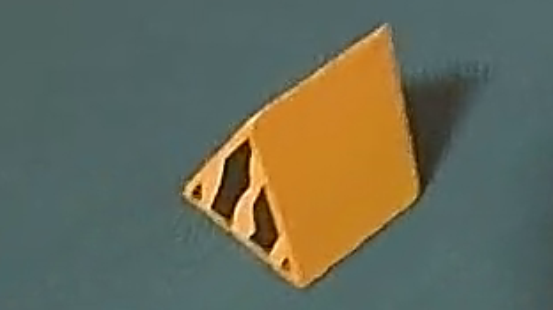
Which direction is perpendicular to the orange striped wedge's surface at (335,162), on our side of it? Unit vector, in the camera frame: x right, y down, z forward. x=0.58, y=0.44, z=-0.68
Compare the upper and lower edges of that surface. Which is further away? Lower.
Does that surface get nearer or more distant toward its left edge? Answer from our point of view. Nearer.
